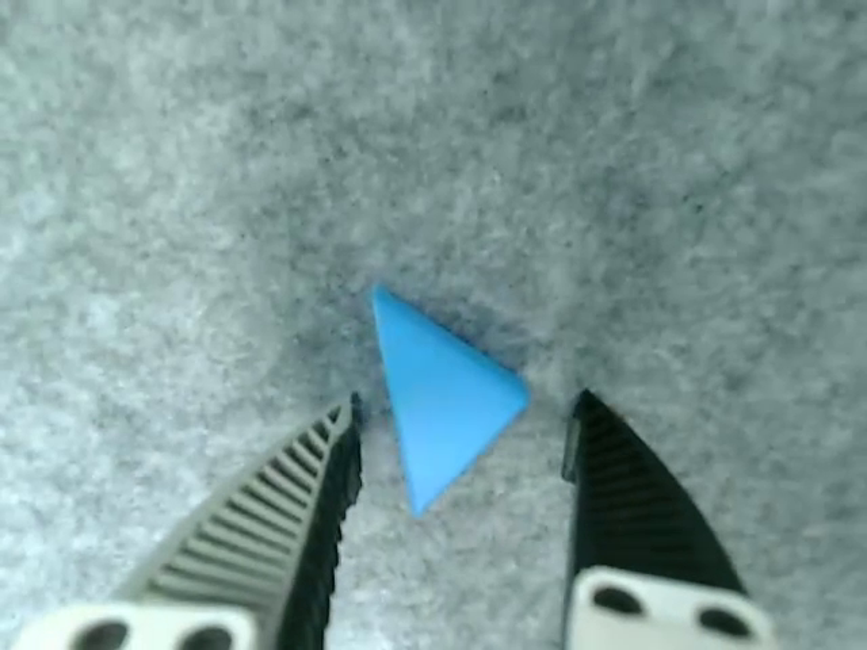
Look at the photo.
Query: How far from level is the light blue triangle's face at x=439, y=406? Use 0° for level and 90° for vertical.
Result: 4 degrees
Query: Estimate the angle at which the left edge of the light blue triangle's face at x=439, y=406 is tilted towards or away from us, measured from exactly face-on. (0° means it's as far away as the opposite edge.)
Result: 3 degrees towards us
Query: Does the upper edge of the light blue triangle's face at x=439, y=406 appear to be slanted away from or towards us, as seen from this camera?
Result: towards us
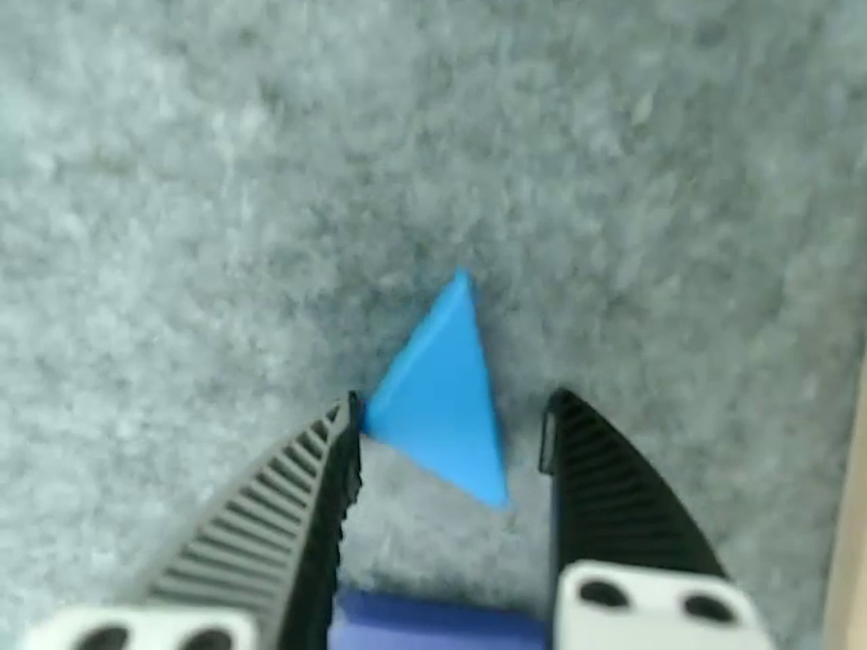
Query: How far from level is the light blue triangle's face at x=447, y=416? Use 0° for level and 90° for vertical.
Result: 9 degrees
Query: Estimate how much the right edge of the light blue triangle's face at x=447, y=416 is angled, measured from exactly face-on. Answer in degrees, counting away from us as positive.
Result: -4
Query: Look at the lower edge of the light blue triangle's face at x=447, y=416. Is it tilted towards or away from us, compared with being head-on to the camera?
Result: away from us
